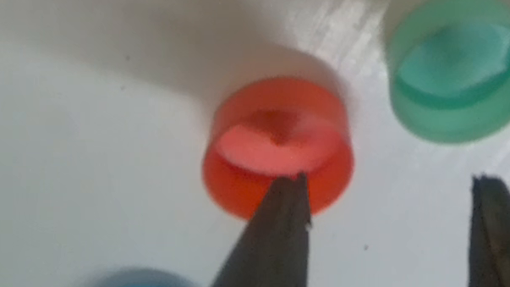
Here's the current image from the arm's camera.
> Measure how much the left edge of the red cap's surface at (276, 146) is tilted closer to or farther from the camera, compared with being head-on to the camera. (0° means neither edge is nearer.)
farther by 1°
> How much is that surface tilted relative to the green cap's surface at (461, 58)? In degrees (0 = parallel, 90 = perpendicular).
1°
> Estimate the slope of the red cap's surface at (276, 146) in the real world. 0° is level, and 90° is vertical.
1°
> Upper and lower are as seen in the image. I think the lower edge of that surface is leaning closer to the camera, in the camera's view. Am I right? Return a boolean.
false
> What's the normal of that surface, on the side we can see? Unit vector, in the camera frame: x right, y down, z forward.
(-0.04, 0.73, -0.68)
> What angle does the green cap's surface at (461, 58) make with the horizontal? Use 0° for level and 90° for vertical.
1°
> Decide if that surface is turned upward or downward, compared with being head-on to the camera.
down
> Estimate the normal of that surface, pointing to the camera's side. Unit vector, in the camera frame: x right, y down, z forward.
(-0.05, 0.73, -0.68)
